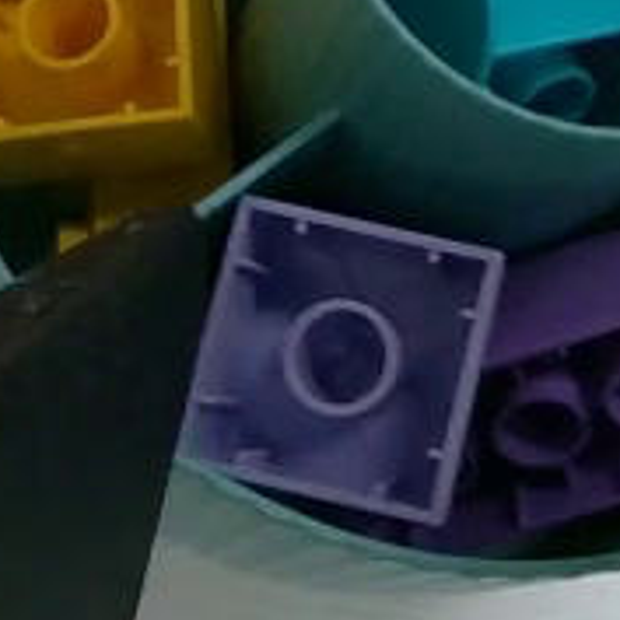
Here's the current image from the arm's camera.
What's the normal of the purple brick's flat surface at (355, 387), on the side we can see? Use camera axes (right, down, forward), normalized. (0.10, -0.18, -0.98)
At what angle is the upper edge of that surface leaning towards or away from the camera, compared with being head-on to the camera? 7° away from the camera
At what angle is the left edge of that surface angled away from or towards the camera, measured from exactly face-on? 8° towards the camera
